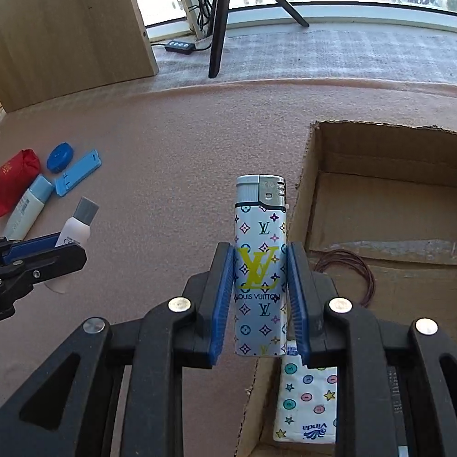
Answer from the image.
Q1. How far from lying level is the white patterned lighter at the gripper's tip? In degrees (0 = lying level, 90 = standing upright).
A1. 13°.

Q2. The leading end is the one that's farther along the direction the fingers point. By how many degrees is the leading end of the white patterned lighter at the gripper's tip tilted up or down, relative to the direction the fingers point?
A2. 55° up.

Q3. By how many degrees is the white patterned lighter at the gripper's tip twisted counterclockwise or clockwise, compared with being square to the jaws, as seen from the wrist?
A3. 1° clockwise.

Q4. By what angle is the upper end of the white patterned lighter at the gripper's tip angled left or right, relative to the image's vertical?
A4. 0°.

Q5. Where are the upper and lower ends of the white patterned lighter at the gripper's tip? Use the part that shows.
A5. (261,174) and (260,356)

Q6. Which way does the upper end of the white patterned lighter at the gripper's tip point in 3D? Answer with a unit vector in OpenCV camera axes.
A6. [0.04, -0.98, 0.18]

